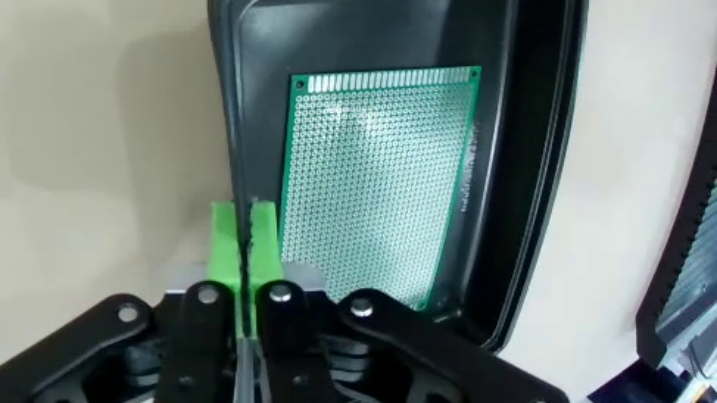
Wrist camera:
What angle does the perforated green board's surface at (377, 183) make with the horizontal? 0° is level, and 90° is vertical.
1 degree
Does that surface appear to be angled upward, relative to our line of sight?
no
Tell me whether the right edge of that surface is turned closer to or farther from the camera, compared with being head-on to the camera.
farther from the camera
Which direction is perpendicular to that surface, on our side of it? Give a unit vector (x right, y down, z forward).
[0.46, 0.50, -0.73]
